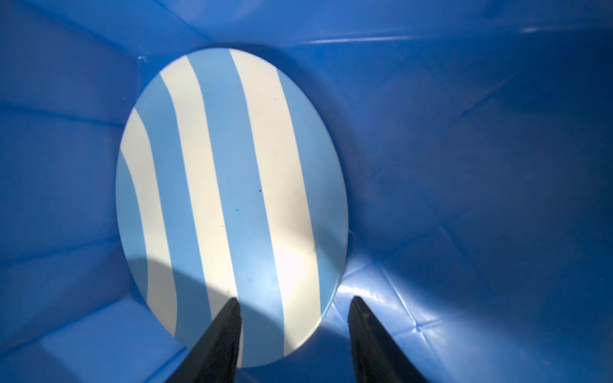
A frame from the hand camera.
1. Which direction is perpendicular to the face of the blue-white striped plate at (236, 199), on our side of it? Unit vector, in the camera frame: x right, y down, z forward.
x=-0.34, y=0.08, z=-0.94
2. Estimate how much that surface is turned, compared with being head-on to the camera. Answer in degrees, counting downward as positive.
7
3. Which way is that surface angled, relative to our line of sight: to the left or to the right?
left
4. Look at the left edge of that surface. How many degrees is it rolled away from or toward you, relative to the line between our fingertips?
23 degrees away
